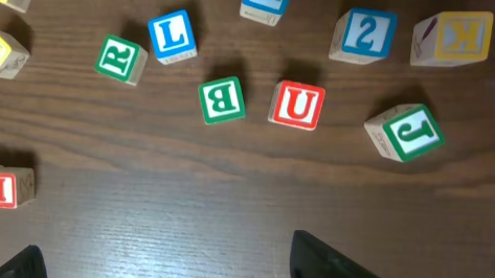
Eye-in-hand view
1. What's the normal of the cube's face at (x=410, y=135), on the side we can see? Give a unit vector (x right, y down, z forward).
x=0.05, y=0.07, z=-1.00
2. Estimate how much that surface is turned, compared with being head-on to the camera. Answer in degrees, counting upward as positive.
-4
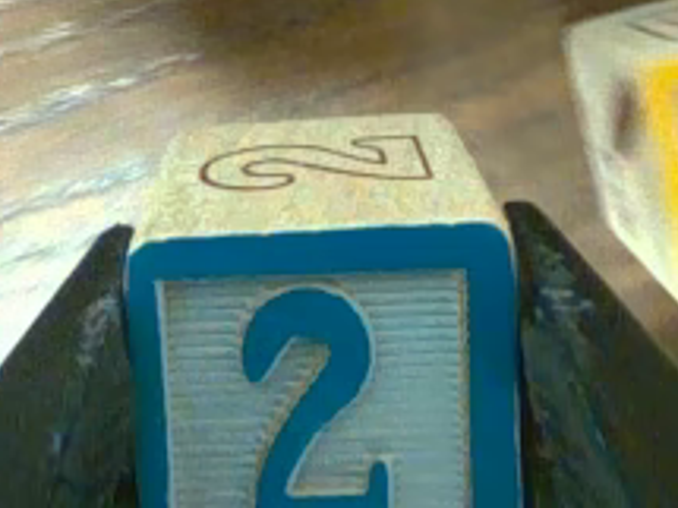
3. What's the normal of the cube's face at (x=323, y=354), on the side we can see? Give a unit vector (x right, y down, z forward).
x=0.06, y=0.36, z=-0.93
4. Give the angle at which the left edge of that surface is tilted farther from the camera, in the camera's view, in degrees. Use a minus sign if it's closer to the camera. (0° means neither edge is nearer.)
-3
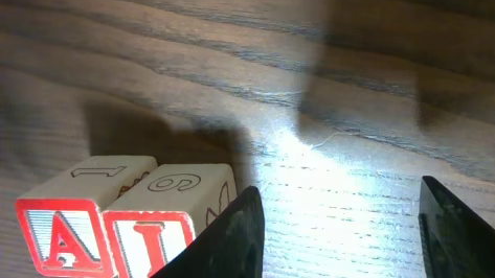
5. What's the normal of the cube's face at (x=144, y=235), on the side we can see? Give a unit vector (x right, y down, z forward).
x=-0.35, y=0.38, z=-0.86
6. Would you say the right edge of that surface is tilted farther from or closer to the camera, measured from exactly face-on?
closer to the camera
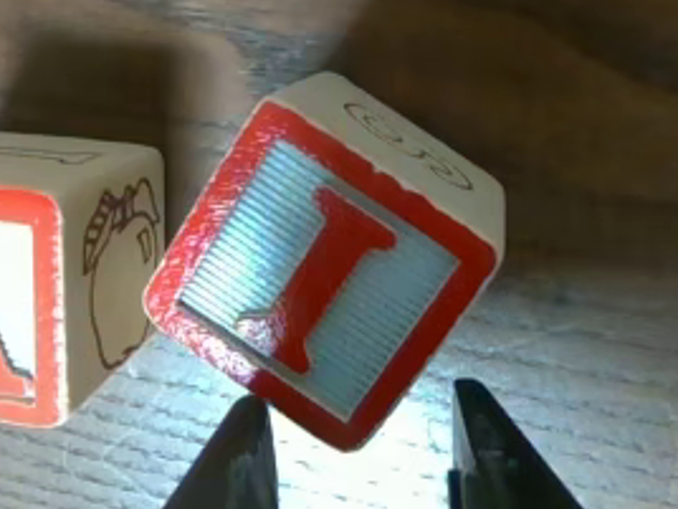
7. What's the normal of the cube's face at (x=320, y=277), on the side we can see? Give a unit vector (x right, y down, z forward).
x=-0.10, y=0.25, z=-0.96
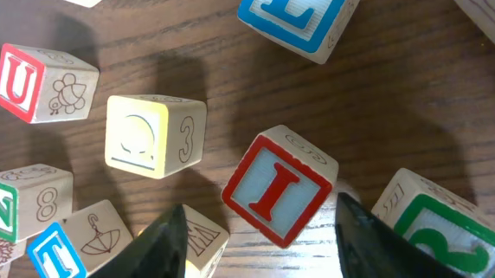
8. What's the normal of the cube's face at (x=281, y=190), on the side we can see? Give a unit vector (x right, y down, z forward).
x=-0.34, y=0.12, z=-0.93
